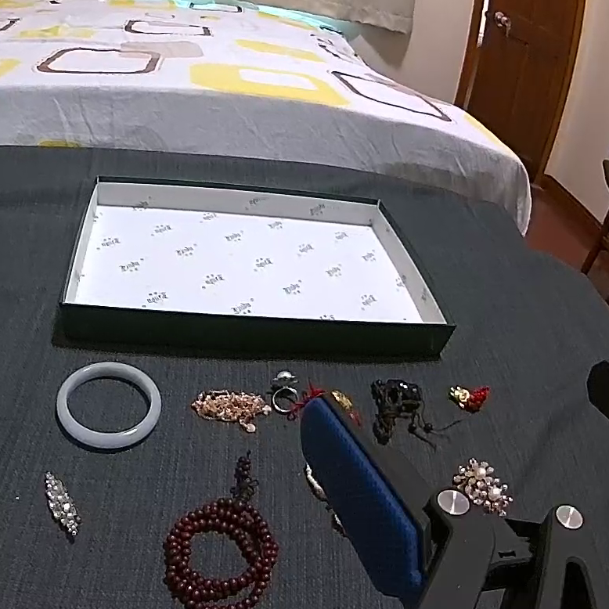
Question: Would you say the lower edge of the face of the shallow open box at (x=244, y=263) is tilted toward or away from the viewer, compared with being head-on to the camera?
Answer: toward

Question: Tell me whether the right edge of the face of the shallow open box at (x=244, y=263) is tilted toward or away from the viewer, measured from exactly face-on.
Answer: away

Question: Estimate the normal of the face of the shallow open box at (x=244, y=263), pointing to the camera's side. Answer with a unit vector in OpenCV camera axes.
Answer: (0.26, -0.74, -0.62)

